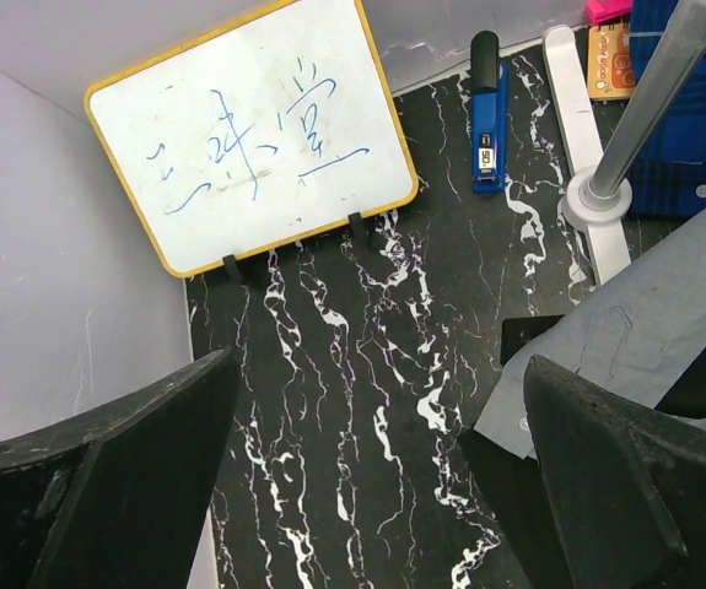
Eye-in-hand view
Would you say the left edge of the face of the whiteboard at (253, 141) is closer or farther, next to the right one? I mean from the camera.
farther
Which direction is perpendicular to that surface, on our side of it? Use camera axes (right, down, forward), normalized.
(-0.15, 0.34, -0.93)
